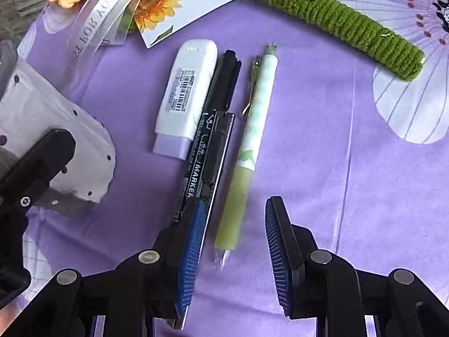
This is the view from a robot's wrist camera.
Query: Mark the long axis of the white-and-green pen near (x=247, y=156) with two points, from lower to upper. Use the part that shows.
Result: (x=220, y=267) and (x=273, y=44)
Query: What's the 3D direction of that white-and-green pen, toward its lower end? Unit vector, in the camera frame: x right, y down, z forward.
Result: [-0.25, 0.94, -0.22]
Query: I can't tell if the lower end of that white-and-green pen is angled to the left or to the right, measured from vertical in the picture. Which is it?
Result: Left
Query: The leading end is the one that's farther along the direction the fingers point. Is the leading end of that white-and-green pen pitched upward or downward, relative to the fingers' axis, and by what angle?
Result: 54 degrees up
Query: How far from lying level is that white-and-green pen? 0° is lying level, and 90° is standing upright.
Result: 1 degree
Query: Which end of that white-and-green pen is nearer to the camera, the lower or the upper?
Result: Lower
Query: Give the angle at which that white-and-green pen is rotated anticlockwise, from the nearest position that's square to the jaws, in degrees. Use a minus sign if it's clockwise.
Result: -17
